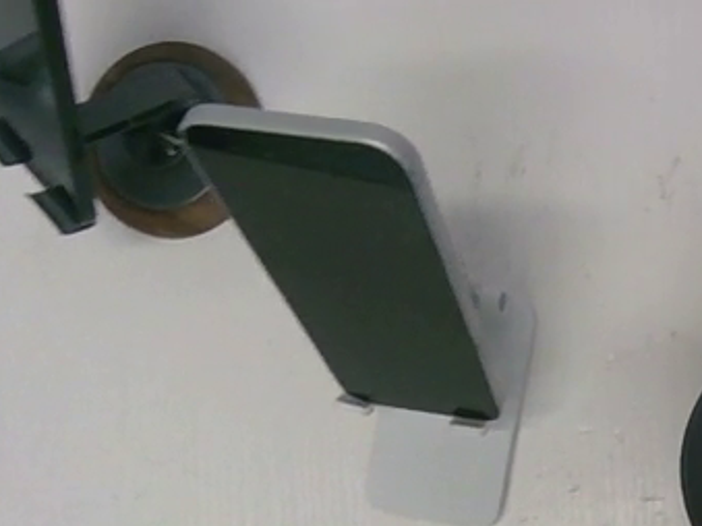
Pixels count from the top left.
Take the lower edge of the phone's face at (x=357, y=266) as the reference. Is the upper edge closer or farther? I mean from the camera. closer
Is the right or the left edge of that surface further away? the left edge
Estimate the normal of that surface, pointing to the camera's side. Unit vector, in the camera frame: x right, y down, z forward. x=-0.36, y=0.75, z=-0.55
